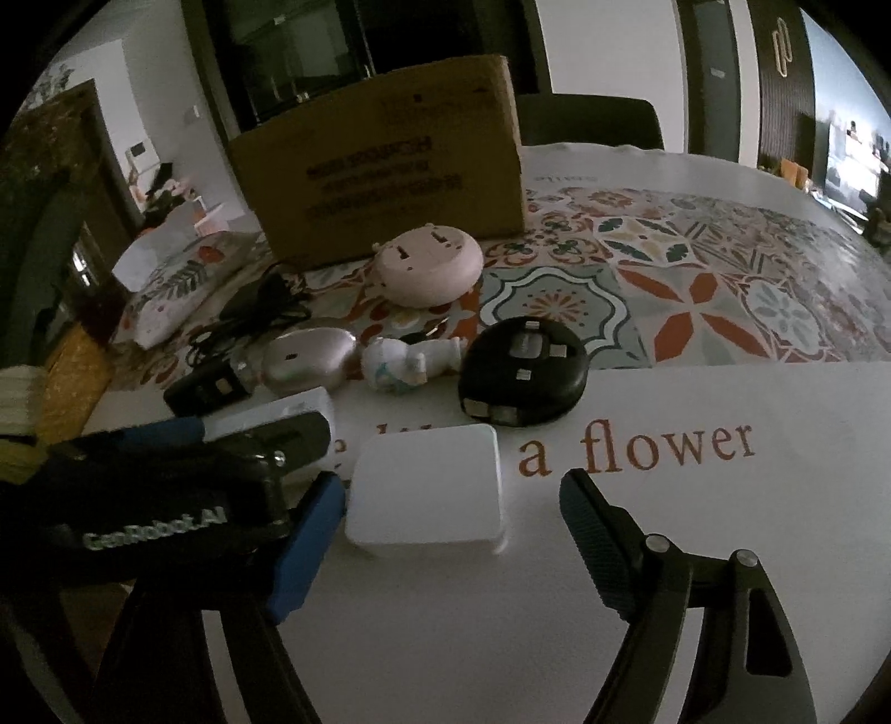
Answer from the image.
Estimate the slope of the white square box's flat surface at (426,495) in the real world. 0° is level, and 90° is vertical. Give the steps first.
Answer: Normal (right, down, forward): (-0.19, -0.67, -0.71)
Up: (-0.20, -0.69, -0.70)
Result: 1 degree.
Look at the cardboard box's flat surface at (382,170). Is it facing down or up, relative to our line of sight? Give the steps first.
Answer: Normal (right, down, forward): (-0.09, 0.72, -0.69)
Result: Down.
